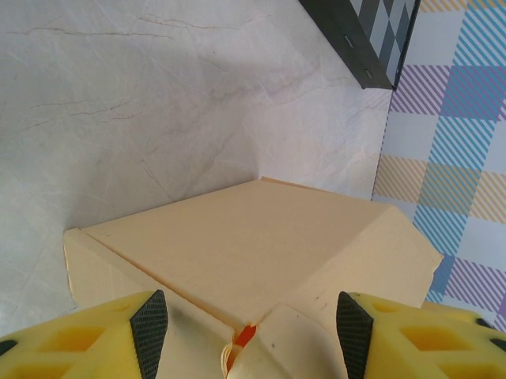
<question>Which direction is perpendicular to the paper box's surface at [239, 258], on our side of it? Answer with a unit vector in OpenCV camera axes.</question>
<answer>x=0.04, y=-0.95, z=-0.30</answer>
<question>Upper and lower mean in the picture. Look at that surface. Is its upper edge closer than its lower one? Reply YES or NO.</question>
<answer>NO</answer>
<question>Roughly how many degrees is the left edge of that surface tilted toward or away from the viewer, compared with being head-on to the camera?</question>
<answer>3° toward</answer>
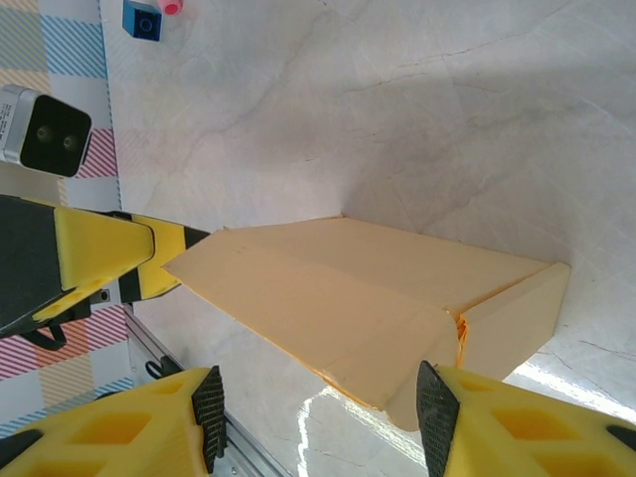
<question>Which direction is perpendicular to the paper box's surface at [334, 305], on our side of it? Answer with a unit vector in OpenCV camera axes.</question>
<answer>x=-0.14, y=-0.88, z=-0.46</answer>
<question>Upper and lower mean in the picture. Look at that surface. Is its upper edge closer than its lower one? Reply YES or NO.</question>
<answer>NO</answer>
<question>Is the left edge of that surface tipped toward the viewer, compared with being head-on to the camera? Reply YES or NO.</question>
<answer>NO</answer>
